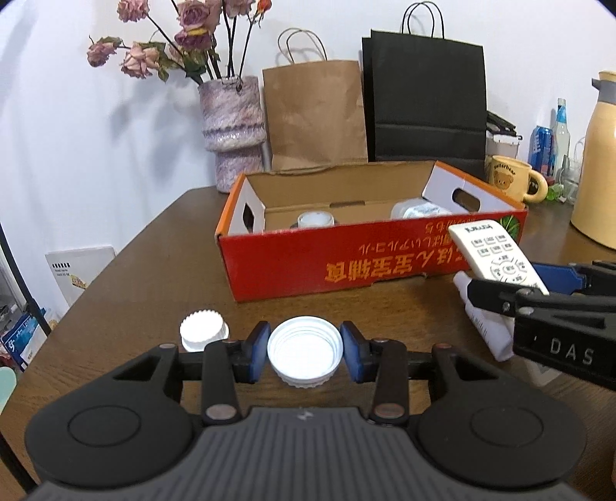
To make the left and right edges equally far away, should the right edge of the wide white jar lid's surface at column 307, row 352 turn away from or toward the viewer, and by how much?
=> Turn it 2° away from the viewer
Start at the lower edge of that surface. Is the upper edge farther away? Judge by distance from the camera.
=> Yes
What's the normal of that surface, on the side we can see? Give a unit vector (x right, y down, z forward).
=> x=-0.03, y=-0.74, z=-0.68
